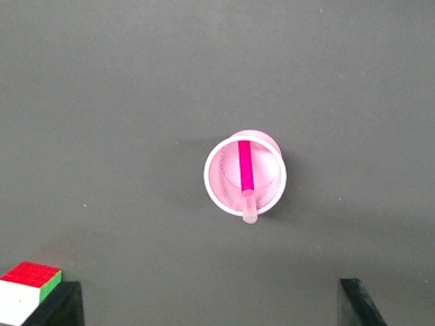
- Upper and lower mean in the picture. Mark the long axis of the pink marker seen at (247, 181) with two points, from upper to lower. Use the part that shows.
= (243, 140) and (250, 223)
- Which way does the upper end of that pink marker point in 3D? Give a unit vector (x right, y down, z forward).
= x=-0.01, y=-0.74, z=0.67
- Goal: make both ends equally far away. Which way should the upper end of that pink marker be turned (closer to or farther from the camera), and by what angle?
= Turn it closer to the camera by 40°
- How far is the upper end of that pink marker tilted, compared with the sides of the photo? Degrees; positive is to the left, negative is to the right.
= 4
